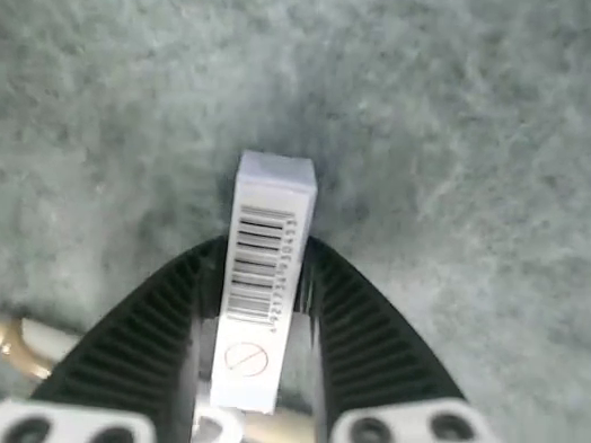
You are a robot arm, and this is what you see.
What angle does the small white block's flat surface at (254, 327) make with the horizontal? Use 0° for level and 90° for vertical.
0 deg.

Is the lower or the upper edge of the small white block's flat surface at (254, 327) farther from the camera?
The lower edge.

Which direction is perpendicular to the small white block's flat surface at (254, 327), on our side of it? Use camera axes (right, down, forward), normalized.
(-0.03, 0.50, -0.87)

